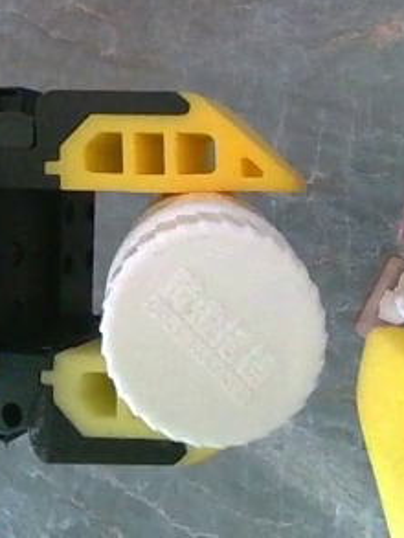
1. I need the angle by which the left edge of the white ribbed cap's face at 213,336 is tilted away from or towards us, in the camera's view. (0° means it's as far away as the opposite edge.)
Towards us by 3°.
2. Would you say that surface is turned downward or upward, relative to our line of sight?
Downward.
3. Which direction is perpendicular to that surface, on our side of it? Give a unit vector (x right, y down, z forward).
x=0.03, y=0.17, z=-0.98
